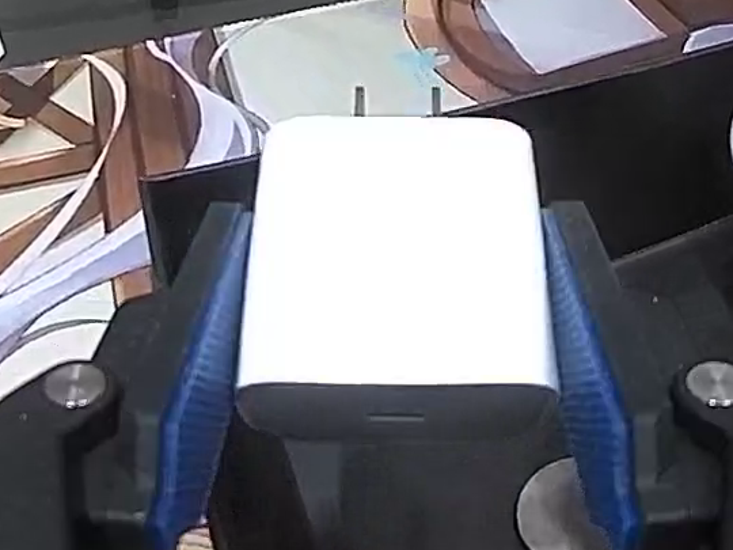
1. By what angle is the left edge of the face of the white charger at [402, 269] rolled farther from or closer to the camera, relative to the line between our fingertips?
0 degrees.
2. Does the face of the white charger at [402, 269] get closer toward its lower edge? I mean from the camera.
Yes.
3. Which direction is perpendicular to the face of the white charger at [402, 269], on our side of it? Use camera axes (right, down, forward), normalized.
x=-0.02, y=-0.49, z=-0.87
